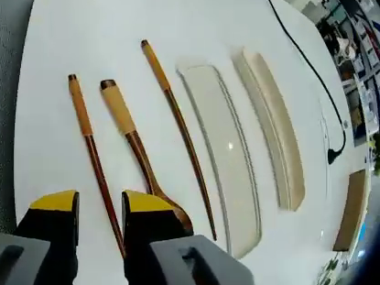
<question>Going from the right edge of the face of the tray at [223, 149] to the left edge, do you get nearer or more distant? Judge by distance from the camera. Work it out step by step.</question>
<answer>Normal (right, down, forward): (0.50, -0.18, -0.85)
Result: Nearer.</answer>
